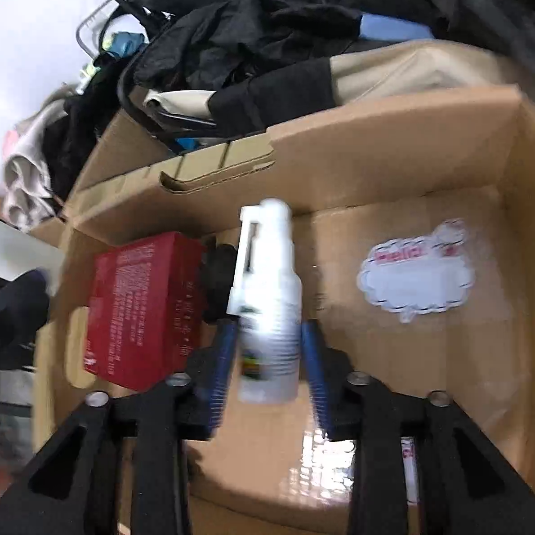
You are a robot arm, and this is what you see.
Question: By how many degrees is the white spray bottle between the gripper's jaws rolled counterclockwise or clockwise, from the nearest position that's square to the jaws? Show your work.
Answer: Ends: upper column 265, row 199; lower column 272, row 403
Axis, lower to upper (right, down, forward): (-0.03, -0.96, 0.27)
Fingers: (0.00, -0.30, 0.96)
Result: Counterclockwise by 2°.

